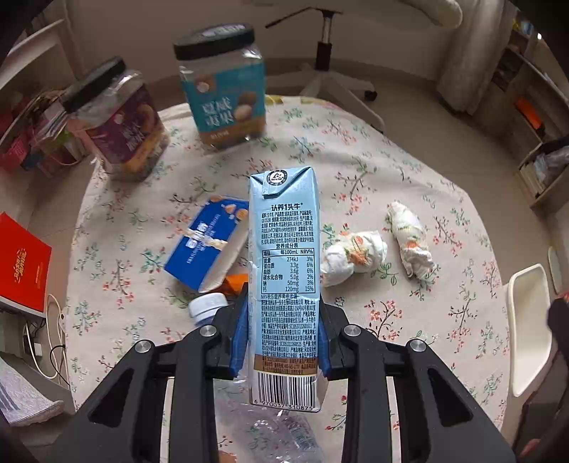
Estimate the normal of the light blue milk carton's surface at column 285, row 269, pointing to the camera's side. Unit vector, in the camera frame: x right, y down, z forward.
x=-0.18, y=-0.24, z=-0.95

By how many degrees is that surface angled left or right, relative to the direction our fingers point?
Left by 14 degrees

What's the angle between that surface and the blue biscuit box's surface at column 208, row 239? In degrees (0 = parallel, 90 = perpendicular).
18 degrees

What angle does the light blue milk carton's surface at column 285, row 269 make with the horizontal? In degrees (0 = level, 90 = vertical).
16 degrees

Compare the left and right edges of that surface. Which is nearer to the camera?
Right

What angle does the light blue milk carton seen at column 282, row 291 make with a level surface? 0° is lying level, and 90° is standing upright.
10 degrees

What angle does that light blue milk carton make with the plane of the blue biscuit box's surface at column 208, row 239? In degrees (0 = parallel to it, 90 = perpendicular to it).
17 degrees

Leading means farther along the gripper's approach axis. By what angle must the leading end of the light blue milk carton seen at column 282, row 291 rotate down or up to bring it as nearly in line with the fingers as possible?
Turn it down by 61 degrees

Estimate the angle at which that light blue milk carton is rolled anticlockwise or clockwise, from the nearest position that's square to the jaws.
Anticlockwise by 2 degrees

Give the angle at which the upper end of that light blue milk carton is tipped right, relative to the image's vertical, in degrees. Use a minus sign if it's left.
-1

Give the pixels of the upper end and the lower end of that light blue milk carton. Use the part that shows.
column 279, row 167 and column 285, row 413

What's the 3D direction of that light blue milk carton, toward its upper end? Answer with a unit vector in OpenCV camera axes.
x=-0.03, y=-0.97, z=0.26

